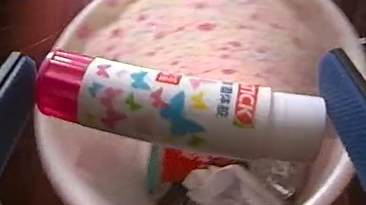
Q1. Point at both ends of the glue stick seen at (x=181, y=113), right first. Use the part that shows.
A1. (x=327, y=136) and (x=38, y=74)

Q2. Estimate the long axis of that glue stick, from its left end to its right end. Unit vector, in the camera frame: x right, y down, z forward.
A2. x=0.97, y=0.21, z=-0.10

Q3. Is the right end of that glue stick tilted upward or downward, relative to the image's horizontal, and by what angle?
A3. downward by 12°

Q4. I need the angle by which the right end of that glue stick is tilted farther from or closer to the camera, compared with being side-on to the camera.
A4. closer to the camera by 7°

